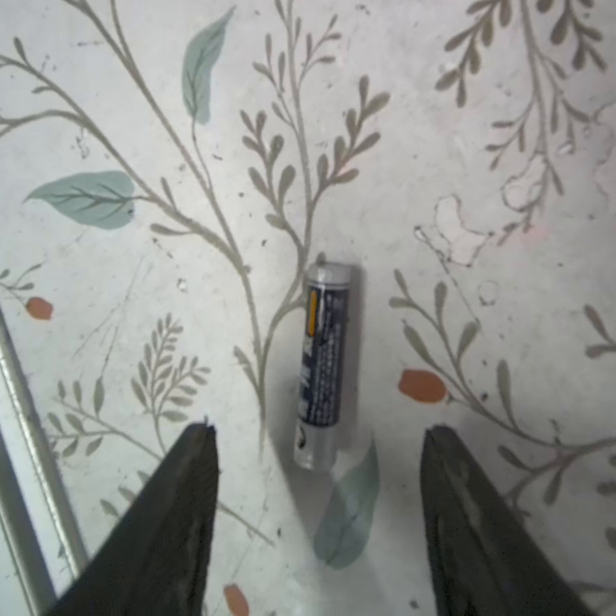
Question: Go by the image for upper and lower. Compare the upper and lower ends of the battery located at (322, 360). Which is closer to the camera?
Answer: upper

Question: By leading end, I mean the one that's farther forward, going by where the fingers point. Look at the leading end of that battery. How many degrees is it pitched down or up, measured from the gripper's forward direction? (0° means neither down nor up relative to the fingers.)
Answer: 66 degrees up

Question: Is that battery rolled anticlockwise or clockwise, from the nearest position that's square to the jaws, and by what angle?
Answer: 6 degrees clockwise

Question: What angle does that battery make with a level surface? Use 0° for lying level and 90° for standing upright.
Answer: 3 degrees

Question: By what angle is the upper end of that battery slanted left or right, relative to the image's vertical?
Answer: 5 degrees right

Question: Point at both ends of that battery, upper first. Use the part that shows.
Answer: (331, 263) and (312, 470)

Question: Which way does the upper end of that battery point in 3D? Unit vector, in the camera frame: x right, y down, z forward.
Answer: [0.09, -0.95, -0.29]

